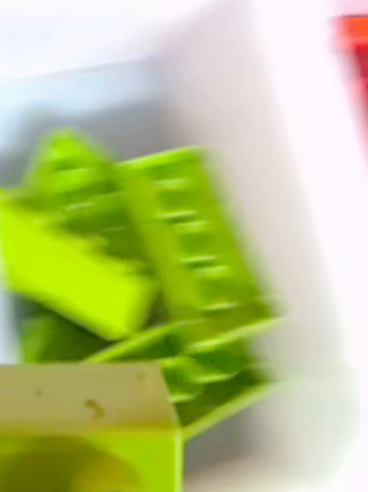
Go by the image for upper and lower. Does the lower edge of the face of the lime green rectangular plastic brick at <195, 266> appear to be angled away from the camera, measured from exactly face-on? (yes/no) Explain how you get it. Normal (right, down, forward): [0.19, -0.40, -0.90]
Result: no
